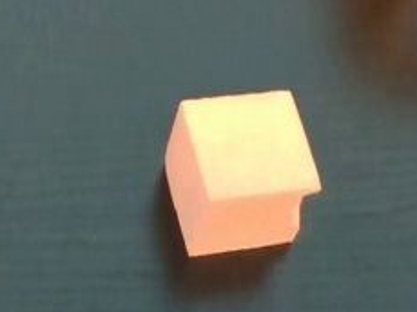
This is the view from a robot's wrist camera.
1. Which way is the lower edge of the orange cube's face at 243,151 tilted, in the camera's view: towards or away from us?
Towards.
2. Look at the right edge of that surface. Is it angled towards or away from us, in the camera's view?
Away.
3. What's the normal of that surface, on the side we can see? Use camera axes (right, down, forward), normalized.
x=0.19, y=-0.55, z=-0.82
